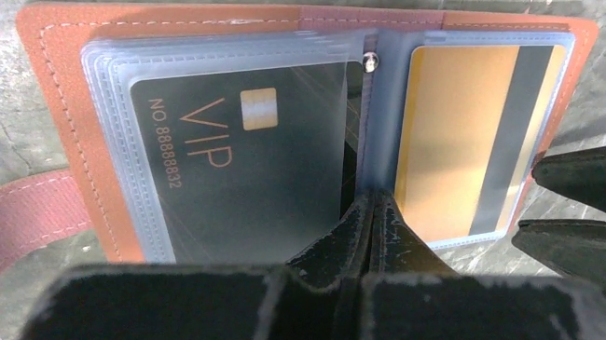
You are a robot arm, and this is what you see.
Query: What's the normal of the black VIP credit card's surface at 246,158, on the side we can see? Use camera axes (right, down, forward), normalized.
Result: x=0.28, y=0.56, z=-0.78
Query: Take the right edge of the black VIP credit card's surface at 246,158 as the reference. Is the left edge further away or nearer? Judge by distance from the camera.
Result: Nearer.
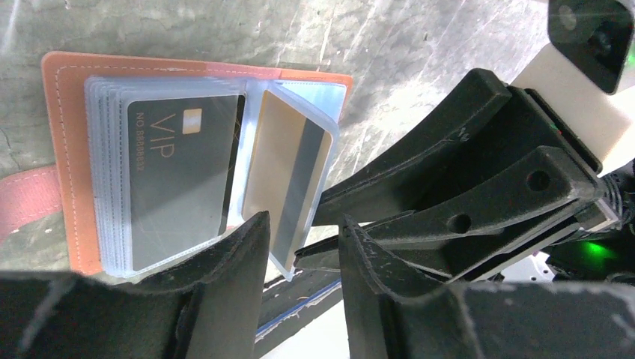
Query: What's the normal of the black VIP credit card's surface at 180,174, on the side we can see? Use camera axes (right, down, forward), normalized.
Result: x=0.74, y=0.47, z=-0.47
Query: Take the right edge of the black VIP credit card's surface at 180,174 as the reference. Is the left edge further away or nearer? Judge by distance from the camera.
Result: Nearer.
